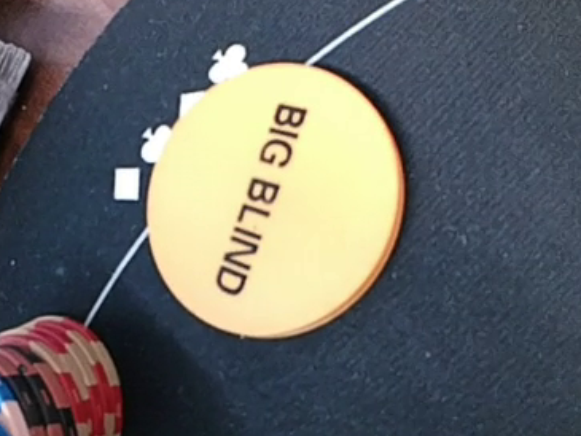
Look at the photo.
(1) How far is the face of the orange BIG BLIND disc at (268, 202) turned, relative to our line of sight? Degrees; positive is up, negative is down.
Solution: 14
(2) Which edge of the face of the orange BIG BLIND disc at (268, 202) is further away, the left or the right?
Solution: Left
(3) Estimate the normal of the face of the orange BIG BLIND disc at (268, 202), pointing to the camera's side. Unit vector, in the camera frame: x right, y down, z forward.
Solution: [-0.40, -0.19, -0.90]
